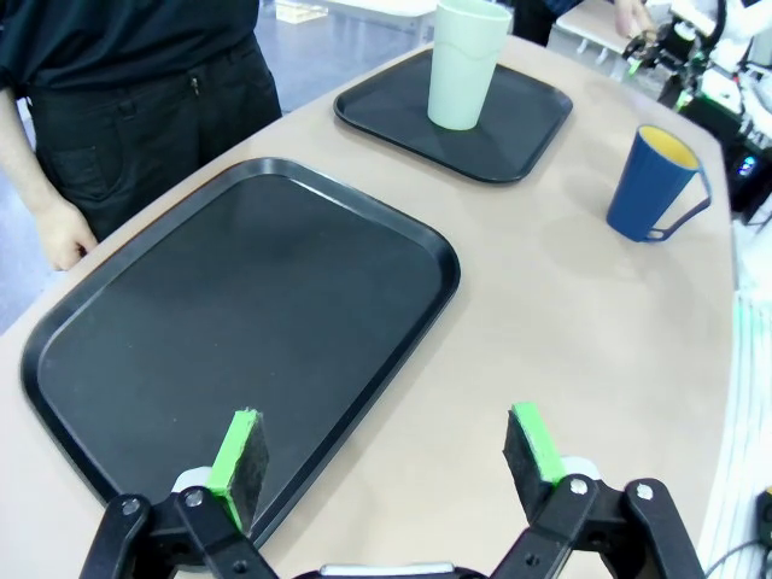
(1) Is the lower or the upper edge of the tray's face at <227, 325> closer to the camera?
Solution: the lower edge
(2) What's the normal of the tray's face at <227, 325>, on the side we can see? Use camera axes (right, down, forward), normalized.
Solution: [0.10, -0.61, -0.79]
